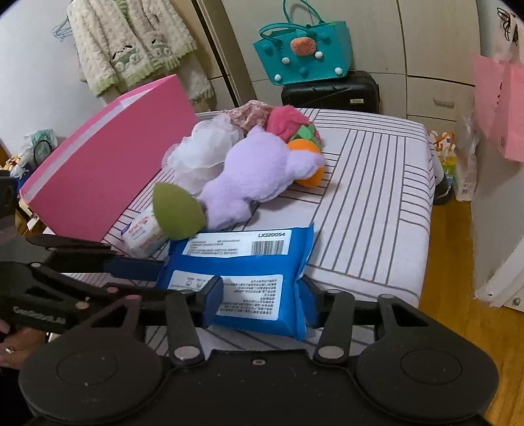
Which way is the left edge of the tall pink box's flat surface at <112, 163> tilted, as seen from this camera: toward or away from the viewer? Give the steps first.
Normal (right, down, forward): [0.87, 0.16, -0.47]
Result: toward the viewer
